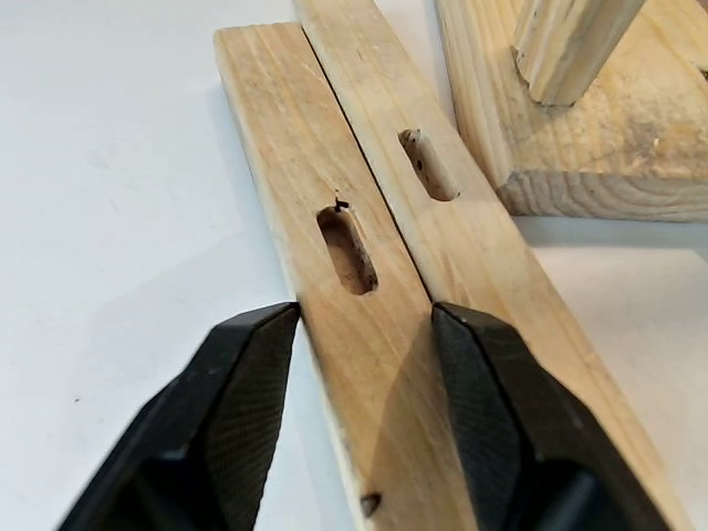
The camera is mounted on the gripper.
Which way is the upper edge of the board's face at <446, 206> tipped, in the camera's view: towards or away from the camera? away
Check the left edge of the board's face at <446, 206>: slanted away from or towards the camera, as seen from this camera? towards
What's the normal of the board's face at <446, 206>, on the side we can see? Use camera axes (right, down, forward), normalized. [0.07, -0.43, -0.90]
